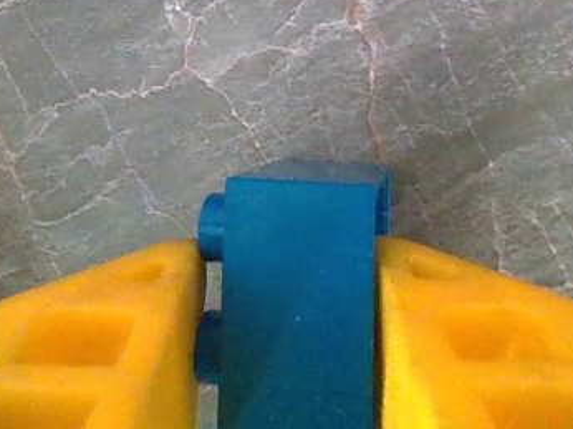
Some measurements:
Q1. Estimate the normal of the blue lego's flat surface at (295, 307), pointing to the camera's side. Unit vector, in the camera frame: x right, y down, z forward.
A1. (-0.16, 0.18, -0.97)

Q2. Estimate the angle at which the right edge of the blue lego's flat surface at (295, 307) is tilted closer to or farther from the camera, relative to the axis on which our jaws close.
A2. Closer by 9 degrees.

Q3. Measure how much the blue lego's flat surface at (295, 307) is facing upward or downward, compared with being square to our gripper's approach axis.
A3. Up by 32 degrees.

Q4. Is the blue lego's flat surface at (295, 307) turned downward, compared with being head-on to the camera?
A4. Yes.

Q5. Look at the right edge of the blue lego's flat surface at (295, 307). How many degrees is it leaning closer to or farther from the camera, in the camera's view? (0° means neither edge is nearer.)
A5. Closer by 9 degrees.

